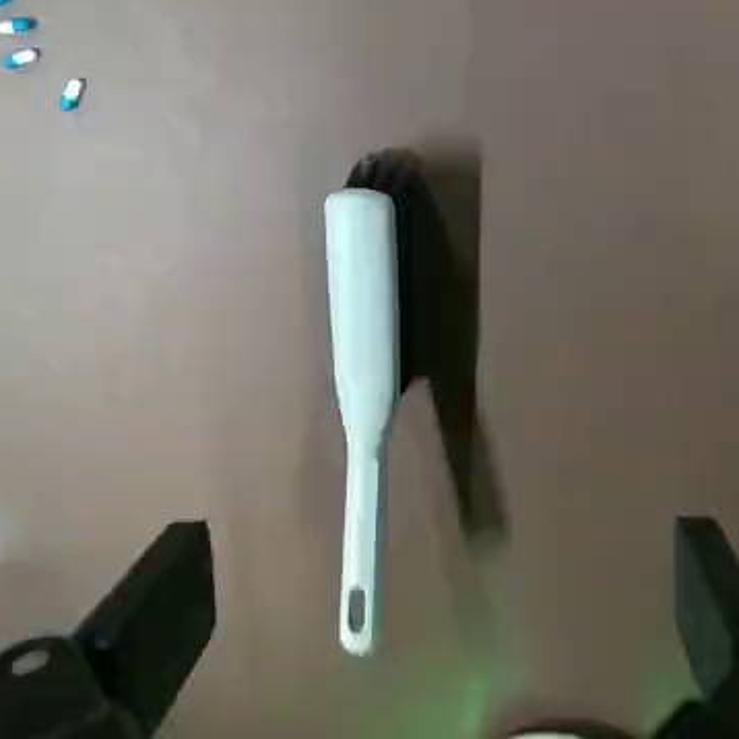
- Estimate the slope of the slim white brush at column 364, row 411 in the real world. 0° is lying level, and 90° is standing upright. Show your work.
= Ends: upper column 365, row 190; lower column 364, row 655
Axis, lower to upper (right, down, forward): x=-0.01, y=-0.94, z=-0.33
Up: x=-0.27, y=0.46, z=-0.85
Result: 9°
